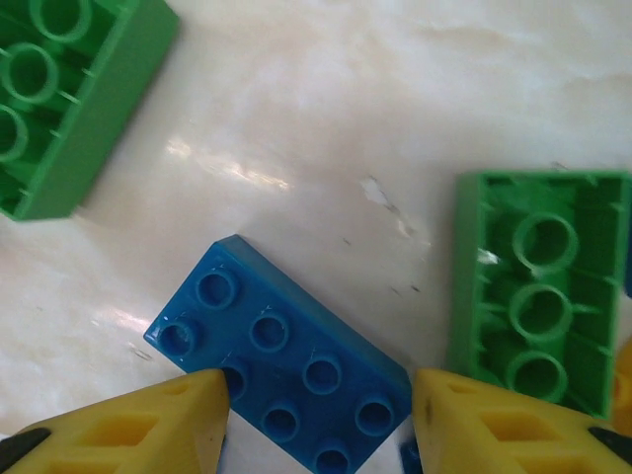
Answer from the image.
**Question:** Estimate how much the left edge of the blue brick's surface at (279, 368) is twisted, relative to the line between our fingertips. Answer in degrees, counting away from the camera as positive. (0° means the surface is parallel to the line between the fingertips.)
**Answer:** 3

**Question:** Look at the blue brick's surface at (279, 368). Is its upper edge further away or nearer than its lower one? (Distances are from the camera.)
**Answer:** nearer

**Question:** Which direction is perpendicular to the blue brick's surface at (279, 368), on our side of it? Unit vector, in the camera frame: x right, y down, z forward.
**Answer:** (-0.05, 0.11, -0.99)

